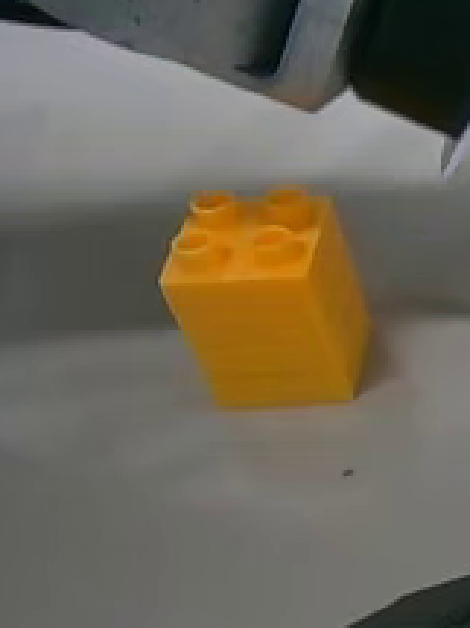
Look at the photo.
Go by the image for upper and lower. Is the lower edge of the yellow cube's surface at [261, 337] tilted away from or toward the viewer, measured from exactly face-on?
Away.

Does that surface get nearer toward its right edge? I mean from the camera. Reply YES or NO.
YES

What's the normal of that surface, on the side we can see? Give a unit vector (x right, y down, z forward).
x=-0.16, y=0.64, z=-0.75

